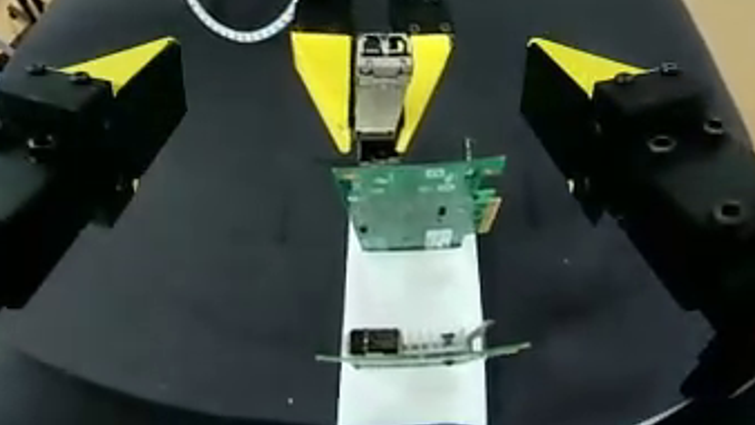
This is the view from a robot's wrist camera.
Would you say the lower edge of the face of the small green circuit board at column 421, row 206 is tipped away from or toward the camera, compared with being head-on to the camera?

Away.

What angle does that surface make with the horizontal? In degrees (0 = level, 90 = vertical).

88°.

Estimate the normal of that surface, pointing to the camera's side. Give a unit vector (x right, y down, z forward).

(0.00, 0.93, -0.36)

